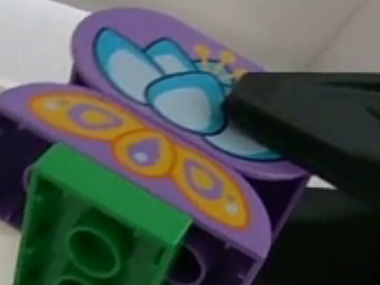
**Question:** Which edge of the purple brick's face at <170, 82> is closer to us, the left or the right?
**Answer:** The left edge

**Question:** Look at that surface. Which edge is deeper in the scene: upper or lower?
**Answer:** The upper edge

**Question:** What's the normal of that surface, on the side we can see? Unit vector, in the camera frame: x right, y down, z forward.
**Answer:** x=0.31, y=-0.68, z=-0.66

